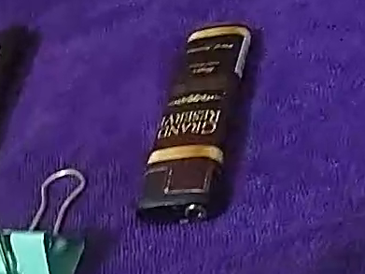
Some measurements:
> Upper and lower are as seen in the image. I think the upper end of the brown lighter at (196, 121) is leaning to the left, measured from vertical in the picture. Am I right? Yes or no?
no
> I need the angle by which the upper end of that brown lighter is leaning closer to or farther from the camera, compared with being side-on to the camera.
43° farther from the camera
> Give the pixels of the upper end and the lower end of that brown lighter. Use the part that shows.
(228, 21) and (170, 222)
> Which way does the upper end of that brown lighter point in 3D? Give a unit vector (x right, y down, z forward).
(0.20, -0.75, 0.63)
